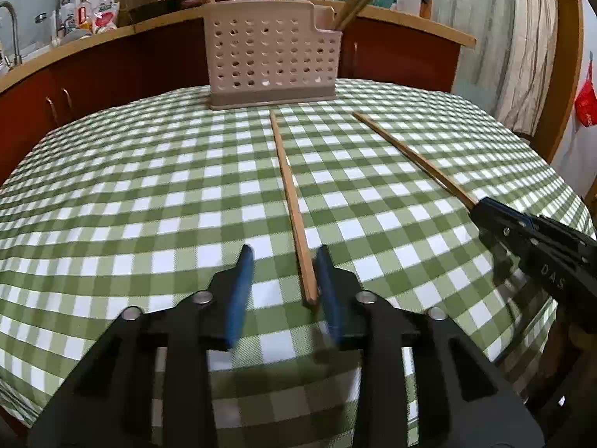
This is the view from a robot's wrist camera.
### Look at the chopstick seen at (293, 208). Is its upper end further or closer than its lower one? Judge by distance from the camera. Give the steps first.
Ends: upper (271, 111); lower (314, 305)
Axis, lower to upper (right, down, forward): [-0.17, -0.74, 0.66]
Result: further

